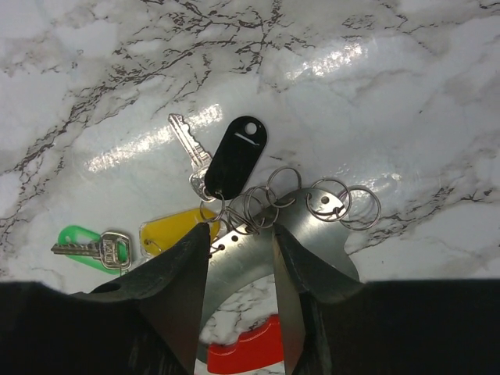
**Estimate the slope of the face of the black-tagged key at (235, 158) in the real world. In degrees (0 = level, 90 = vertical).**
1°

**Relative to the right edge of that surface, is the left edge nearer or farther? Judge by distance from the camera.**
farther

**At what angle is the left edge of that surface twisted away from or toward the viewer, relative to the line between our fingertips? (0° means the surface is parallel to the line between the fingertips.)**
away from the viewer by 8°

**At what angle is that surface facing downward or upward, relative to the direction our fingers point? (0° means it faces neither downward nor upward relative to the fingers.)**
upward by 36°

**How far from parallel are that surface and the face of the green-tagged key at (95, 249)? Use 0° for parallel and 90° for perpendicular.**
1°

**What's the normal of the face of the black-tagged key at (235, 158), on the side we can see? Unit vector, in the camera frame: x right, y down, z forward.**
[-0.14, 0.23, -0.96]

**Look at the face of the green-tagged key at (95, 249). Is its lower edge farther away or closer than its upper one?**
farther away

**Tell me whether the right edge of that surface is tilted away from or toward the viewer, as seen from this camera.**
toward the viewer

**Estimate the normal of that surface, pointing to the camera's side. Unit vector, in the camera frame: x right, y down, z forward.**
[-0.15, 0.24, -0.96]

